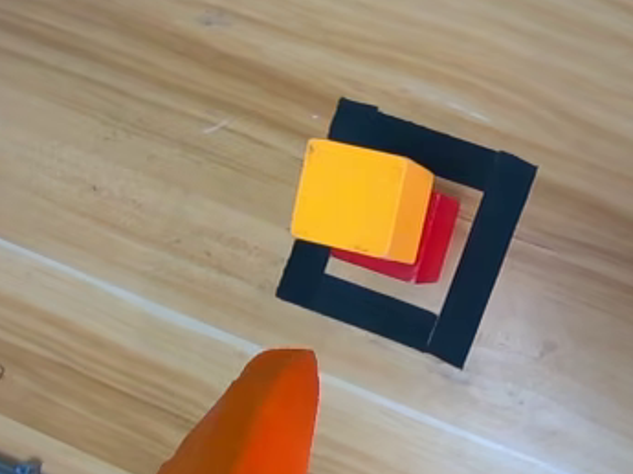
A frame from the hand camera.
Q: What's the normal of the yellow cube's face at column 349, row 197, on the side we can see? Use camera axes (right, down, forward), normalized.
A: x=-0.41, y=-0.05, z=-0.91
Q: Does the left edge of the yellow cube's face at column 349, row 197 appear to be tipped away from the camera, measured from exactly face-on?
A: Yes.
